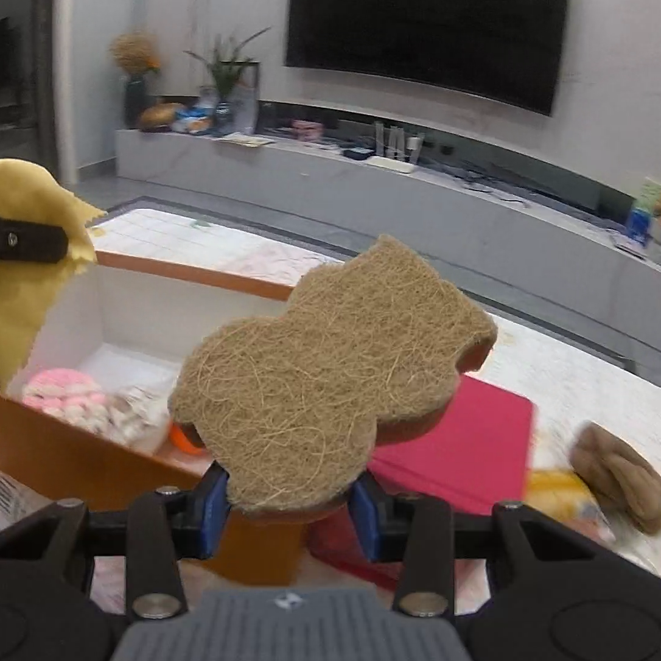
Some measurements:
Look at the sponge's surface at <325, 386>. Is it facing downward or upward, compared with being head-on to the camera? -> up
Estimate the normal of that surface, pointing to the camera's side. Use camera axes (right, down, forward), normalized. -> (-0.02, -0.58, -0.81)
